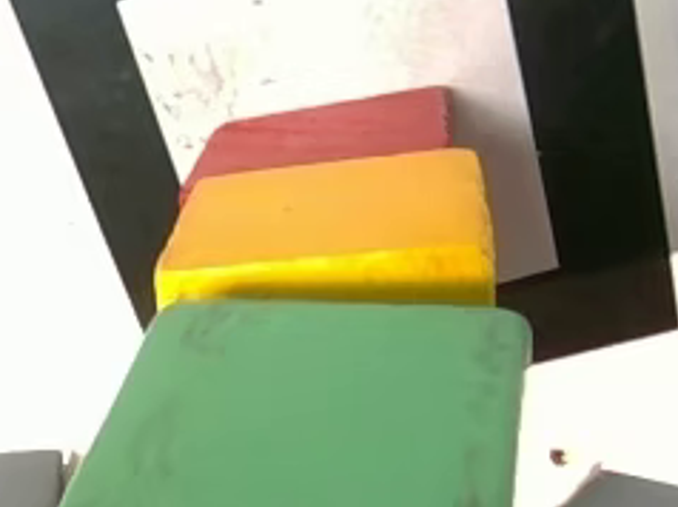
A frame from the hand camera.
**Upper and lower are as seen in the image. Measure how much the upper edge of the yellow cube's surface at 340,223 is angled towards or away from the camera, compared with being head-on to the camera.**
67 degrees away

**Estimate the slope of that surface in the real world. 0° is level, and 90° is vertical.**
86 degrees

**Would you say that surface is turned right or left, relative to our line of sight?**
left

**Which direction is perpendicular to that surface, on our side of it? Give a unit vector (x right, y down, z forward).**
(-0.07, -0.91, -0.41)

